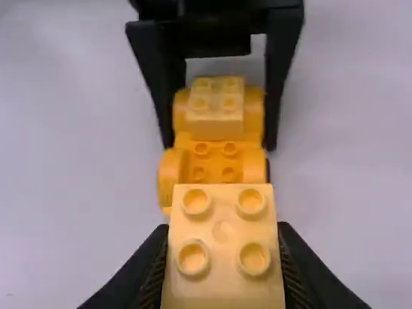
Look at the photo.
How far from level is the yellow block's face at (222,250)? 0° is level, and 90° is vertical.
5°.
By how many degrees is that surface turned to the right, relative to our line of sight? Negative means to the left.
-1
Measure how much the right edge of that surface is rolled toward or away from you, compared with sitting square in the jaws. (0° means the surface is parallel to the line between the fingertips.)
0°.
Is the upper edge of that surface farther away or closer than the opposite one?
Farther away.
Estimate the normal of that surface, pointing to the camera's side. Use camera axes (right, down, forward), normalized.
[-0.07, -0.53, -0.85]
